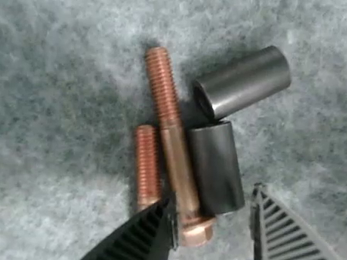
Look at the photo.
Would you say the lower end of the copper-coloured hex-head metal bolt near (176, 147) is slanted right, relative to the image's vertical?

Yes.

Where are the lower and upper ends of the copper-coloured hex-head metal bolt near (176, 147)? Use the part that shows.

(197, 246) and (154, 47)

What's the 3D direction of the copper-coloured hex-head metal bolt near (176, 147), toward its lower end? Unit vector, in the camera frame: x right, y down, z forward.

x=0.21, y=0.98, z=-0.02

